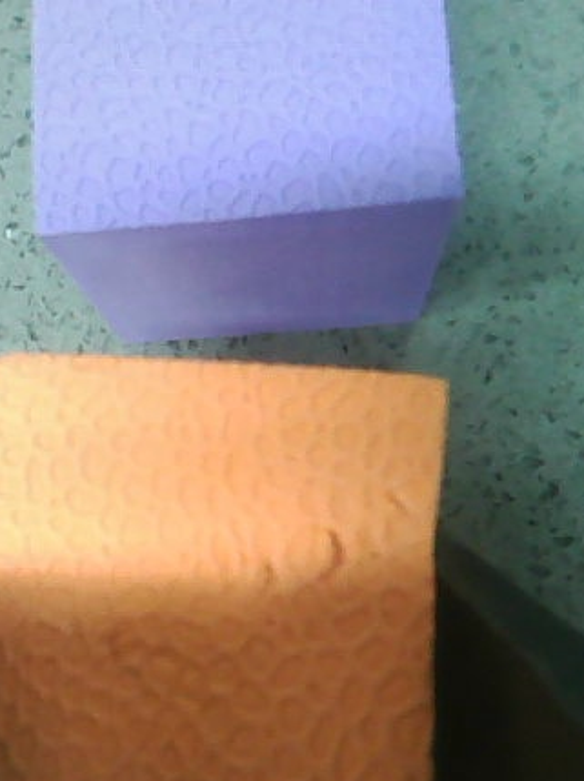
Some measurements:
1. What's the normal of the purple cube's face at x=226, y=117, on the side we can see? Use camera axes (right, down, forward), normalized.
(-0.06, -0.20, -0.98)
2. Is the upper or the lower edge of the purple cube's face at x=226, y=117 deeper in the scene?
The upper edge
